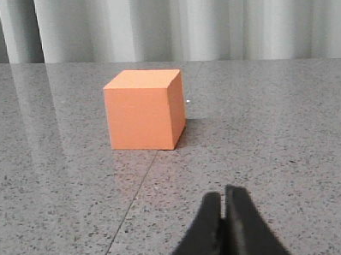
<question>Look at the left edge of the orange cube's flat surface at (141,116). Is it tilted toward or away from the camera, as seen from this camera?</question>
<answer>Away.</answer>
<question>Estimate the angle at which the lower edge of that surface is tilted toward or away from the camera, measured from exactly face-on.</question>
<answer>22 degrees away.</answer>
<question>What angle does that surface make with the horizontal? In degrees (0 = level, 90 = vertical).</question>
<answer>89 degrees.</answer>
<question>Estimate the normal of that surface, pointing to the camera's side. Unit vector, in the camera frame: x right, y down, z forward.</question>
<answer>[-0.20, 0.39, -0.90]</answer>
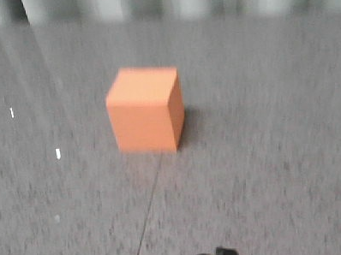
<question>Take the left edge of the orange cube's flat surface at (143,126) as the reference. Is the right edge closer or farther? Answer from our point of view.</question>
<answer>Closer.</answer>
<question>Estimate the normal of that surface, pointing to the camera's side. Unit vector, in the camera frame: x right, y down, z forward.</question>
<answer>[-0.14, 0.63, -0.77]</answer>
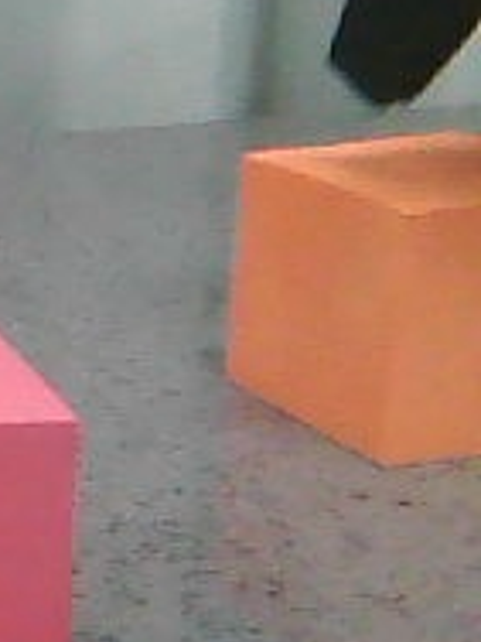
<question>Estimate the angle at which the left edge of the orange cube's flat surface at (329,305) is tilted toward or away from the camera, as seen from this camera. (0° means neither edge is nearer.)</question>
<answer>55 degrees away.</answer>
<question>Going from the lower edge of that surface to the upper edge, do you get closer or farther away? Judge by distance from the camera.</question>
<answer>Closer.</answer>
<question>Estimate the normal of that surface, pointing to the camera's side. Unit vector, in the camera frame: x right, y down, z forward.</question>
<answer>[-0.83, 0.13, -0.54]</answer>
